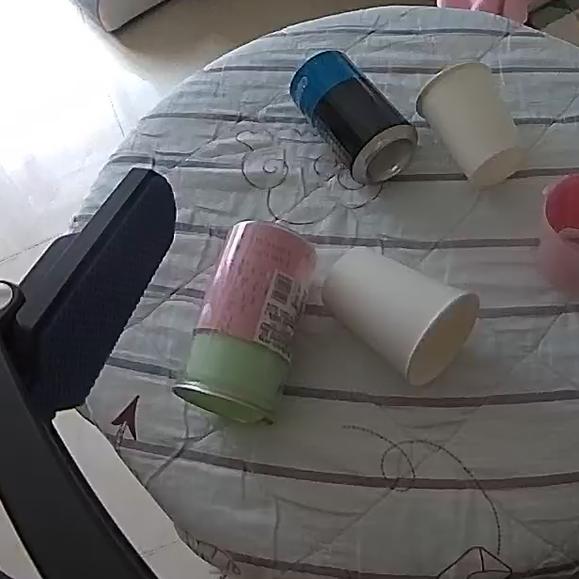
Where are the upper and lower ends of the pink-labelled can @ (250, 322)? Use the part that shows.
(279, 226) and (223, 417)

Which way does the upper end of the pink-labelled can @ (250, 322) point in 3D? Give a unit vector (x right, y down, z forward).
(0.25, -0.90, 0.36)

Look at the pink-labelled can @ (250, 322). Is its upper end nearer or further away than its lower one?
further away

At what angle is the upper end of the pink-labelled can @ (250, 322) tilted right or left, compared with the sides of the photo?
16 deg right

